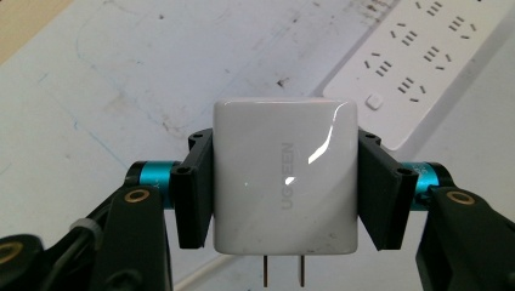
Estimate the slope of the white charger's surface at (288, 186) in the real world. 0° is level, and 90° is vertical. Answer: 8 deg.
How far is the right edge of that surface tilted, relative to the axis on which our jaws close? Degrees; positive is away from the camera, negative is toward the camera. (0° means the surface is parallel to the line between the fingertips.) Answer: -1
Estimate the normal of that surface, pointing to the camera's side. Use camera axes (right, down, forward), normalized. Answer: x=-0.01, y=-0.05, z=-1.00
